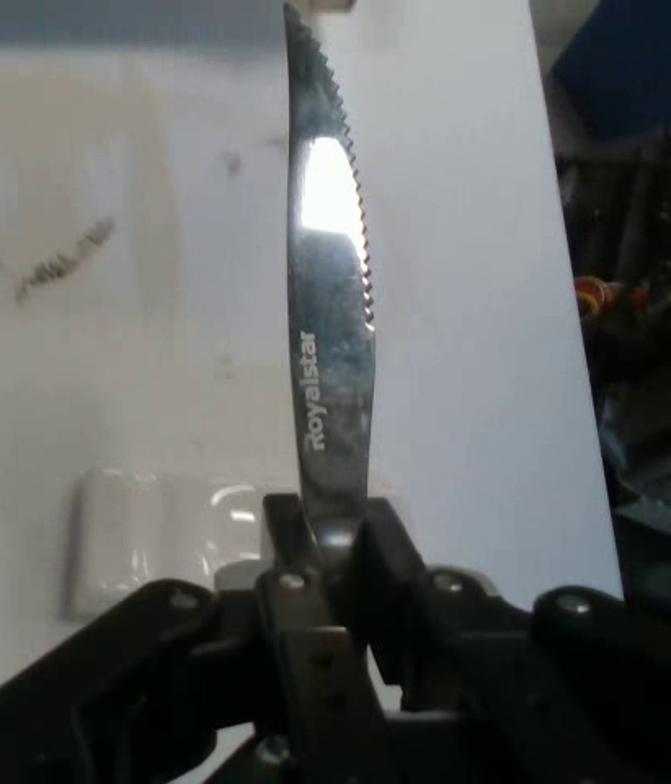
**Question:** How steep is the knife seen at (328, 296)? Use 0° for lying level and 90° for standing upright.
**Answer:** 13°

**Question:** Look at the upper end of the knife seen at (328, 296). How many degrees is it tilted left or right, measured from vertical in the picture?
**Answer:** 3° left

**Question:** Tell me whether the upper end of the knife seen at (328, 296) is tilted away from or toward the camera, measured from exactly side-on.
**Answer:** away

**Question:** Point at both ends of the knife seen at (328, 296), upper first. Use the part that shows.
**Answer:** (315, 2) and (342, 574)

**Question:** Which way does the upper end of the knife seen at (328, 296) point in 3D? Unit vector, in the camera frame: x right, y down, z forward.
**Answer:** (-0.05, -0.99, 0.14)

